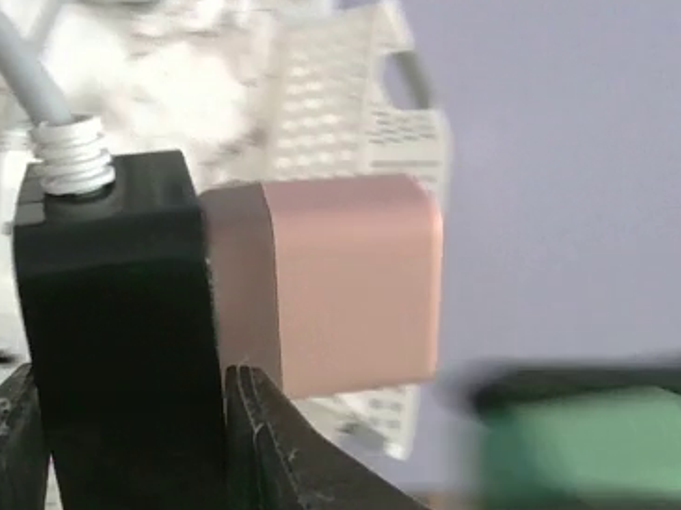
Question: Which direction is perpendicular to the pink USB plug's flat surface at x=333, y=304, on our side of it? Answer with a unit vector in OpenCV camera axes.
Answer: x=0.28, y=0.36, z=-0.89

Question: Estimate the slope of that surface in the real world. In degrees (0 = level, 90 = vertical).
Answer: 57°.

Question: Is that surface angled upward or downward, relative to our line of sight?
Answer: Downward.

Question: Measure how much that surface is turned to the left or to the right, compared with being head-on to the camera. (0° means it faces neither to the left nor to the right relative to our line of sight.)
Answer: 18° to the right.

